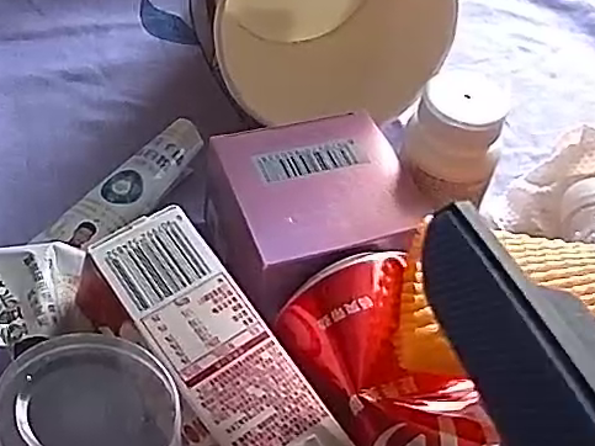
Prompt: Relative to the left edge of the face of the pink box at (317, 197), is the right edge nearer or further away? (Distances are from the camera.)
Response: further away

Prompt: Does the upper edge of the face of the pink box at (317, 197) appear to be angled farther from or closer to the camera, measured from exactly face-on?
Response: farther from the camera

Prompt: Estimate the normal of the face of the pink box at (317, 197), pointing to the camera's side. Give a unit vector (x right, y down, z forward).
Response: (0.14, -0.66, -0.74)

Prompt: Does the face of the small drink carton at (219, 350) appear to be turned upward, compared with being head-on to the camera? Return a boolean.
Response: true

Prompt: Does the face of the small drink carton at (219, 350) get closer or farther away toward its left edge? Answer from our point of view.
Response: closer

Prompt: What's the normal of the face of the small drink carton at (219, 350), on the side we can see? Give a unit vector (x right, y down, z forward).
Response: (0.29, -0.45, -0.85)

